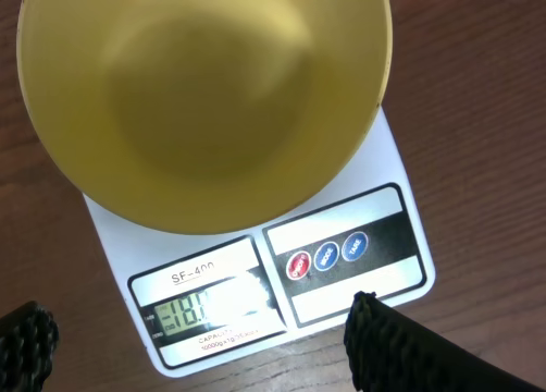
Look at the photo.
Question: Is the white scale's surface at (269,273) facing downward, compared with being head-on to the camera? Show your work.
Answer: Normal (right, down, forward): [0.15, 0.13, -0.98]
Result: yes

